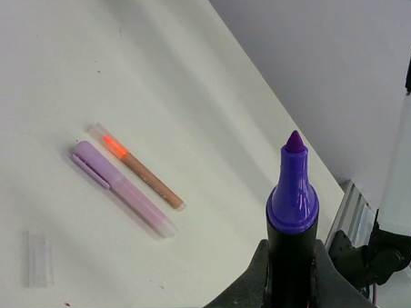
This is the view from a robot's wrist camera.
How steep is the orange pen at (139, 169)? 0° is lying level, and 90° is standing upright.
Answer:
0 degrees
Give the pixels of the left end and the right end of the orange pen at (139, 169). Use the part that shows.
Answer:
(91, 126) and (183, 208)
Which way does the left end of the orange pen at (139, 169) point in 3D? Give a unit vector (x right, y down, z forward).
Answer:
x=-0.70, y=-0.71, z=-0.11
